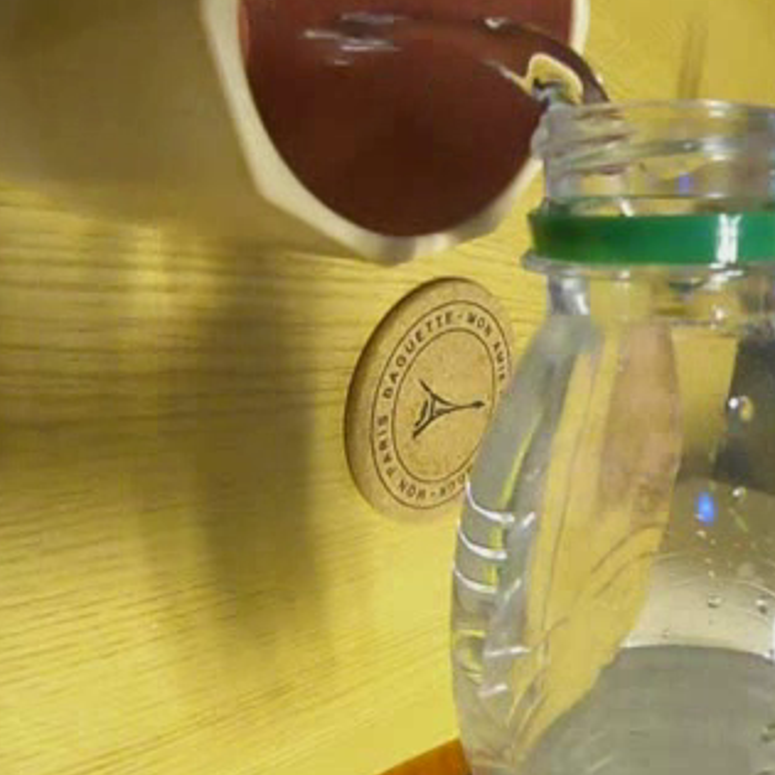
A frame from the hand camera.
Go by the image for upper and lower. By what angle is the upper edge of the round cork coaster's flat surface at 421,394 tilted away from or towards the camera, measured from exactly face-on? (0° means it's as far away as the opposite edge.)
7° towards the camera.
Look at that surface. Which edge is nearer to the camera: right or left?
The left edge.
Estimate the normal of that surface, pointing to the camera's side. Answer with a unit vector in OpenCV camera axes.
[0.71, 0.08, -0.70]
